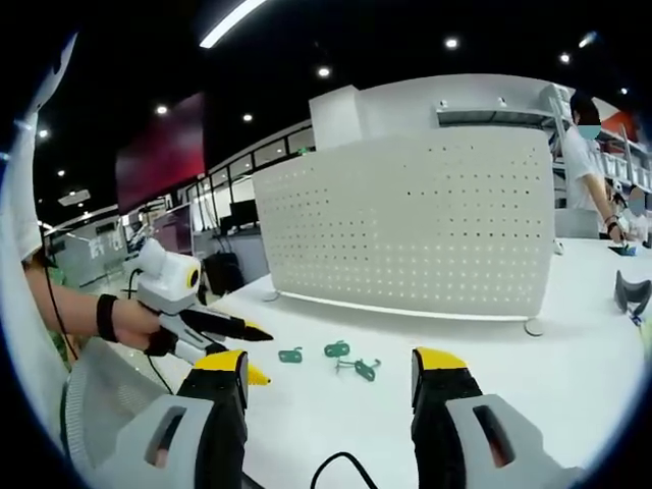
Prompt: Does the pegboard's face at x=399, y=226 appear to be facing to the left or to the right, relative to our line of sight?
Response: left

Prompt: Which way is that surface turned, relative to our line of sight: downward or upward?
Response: down

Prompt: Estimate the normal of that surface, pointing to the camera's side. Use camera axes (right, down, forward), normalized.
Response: x=-0.53, y=0.27, z=-0.80

